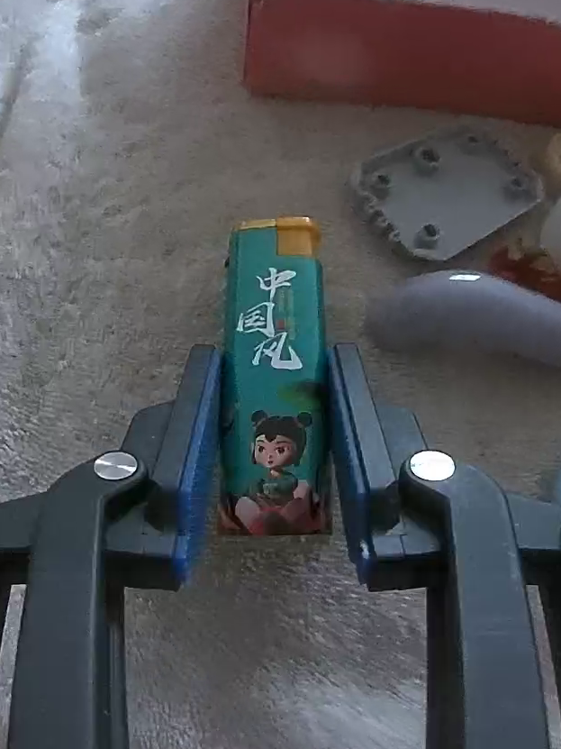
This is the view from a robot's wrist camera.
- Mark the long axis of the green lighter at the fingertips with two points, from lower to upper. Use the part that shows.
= (278, 534) and (270, 217)
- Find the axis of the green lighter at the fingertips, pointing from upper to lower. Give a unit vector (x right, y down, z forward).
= [0.03, 0.95, -0.31]
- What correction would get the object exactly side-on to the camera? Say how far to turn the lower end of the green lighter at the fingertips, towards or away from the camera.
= Turn it away from the camera by 19 degrees.
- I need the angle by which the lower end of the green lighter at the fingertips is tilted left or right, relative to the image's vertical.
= Right by 1 degree.
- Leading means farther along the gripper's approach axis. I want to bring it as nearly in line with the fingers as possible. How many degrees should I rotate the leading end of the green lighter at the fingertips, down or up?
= Turn it down by 41 degrees.
